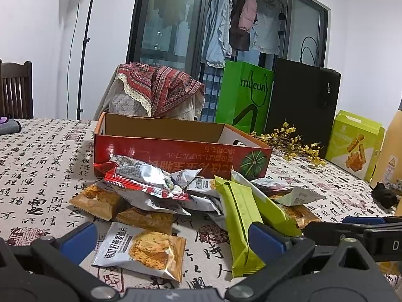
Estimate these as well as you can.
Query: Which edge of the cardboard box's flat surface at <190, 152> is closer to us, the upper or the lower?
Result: The upper edge
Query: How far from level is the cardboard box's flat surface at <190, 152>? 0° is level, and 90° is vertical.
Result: 87 degrees
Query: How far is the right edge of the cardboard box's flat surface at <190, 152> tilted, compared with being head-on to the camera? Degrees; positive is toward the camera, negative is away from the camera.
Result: -17
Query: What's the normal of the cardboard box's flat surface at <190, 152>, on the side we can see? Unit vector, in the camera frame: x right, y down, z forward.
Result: [0.32, 0.37, -0.88]
